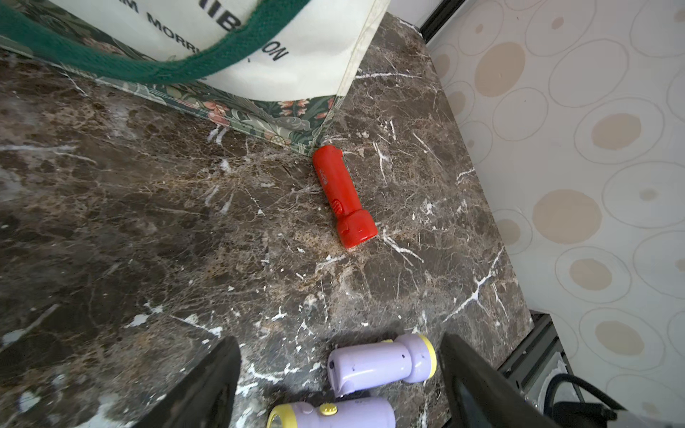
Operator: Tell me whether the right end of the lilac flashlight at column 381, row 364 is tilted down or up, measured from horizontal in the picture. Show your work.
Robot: Ends: right column 435, row 352; left column 328, row 376
Result: up
